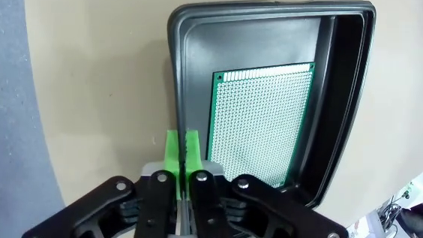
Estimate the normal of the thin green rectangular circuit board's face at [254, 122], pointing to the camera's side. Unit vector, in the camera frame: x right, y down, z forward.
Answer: x=0.33, y=0.52, z=-0.79
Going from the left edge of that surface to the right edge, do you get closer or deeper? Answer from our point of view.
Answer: deeper
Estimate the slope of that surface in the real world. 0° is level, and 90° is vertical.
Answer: 4 degrees
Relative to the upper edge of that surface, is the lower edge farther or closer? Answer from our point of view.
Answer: farther
